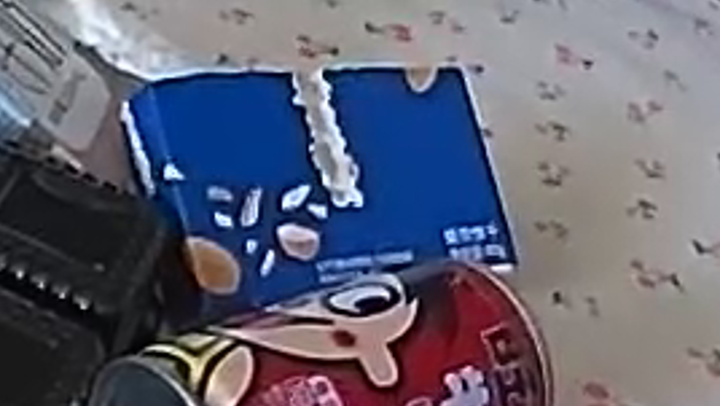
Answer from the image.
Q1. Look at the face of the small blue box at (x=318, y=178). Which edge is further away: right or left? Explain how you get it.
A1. Normal (right, down, forward): [0.45, -0.36, -0.82]
Result: the right edge

